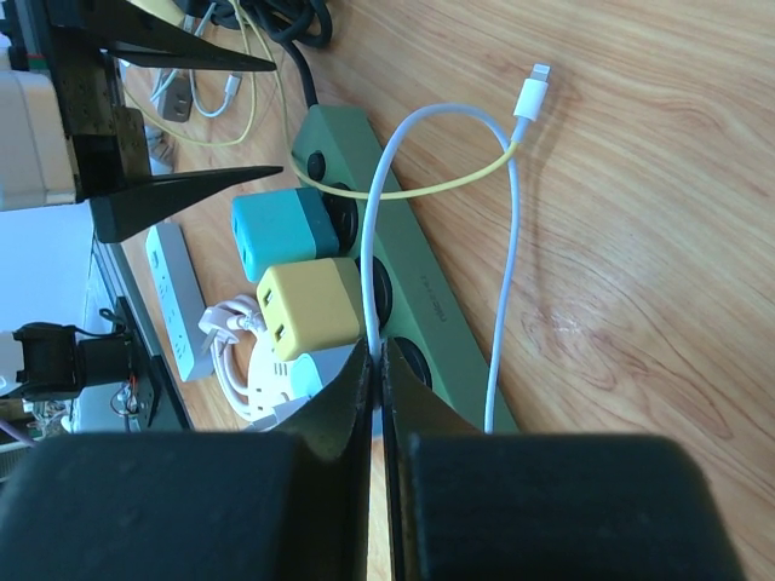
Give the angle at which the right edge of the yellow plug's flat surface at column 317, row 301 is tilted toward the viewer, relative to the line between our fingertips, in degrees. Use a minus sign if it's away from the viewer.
-20

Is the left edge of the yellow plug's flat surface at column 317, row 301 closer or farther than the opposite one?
Closer.

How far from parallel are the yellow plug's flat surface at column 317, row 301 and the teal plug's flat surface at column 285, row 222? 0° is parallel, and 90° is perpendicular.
4°.

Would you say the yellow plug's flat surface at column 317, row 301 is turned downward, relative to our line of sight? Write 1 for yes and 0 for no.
0

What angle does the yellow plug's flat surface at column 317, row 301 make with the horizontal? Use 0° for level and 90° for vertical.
74°.

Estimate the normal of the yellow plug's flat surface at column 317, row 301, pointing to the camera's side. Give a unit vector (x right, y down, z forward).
x=0.34, y=-0.48, z=-0.81

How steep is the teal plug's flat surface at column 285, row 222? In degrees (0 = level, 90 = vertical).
69°.

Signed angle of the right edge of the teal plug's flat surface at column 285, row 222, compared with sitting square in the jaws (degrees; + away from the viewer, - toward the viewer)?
16

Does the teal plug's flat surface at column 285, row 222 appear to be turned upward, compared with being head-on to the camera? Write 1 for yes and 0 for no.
1

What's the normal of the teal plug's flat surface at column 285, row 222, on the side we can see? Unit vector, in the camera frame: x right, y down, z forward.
x=0.27, y=-0.46, z=-0.85

